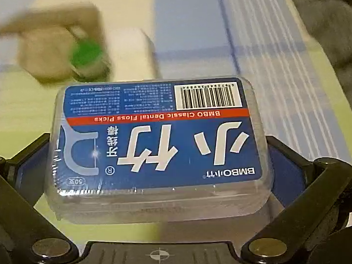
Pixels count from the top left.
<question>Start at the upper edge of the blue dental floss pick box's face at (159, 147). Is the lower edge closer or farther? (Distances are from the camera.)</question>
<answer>Closer.</answer>
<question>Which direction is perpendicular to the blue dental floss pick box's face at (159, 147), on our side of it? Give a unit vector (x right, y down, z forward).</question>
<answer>x=0.01, y=-0.50, z=-0.87</answer>
